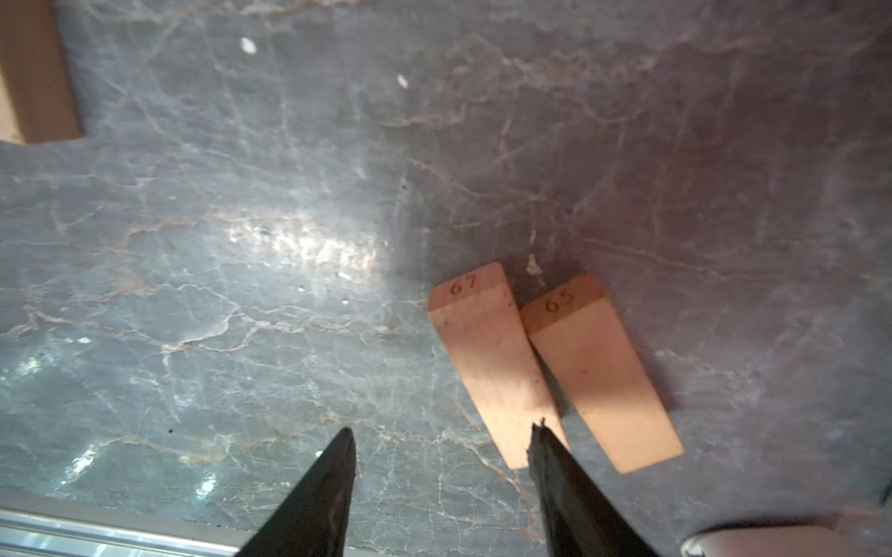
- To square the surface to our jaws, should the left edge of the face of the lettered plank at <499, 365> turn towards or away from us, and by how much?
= Turn it towards us by 2 deg
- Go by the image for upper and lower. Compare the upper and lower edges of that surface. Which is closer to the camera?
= Upper
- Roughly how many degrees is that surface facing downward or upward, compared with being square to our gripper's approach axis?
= 0 deg
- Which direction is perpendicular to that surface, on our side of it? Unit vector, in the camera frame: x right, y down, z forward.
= [-0.03, 0.47, -0.88]
